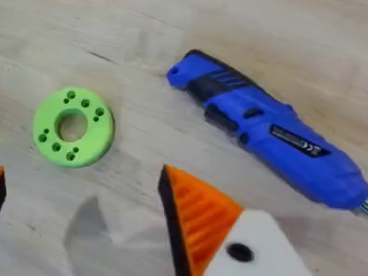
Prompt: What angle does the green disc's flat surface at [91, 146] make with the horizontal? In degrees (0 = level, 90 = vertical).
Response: 1°

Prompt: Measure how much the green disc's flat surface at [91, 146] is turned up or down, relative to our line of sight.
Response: up by 12°

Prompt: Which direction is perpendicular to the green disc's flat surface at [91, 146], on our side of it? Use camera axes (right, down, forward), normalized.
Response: x=0.10, y=-0.23, z=-0.97

